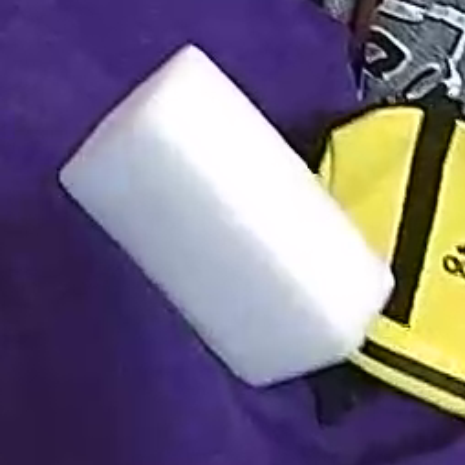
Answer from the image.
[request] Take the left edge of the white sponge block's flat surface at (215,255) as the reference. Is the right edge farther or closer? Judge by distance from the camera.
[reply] closer
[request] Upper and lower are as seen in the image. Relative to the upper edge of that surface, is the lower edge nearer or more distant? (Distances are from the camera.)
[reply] more distant
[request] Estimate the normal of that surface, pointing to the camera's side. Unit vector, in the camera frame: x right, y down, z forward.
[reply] x=-0.41, y=0.61, z=-0.68
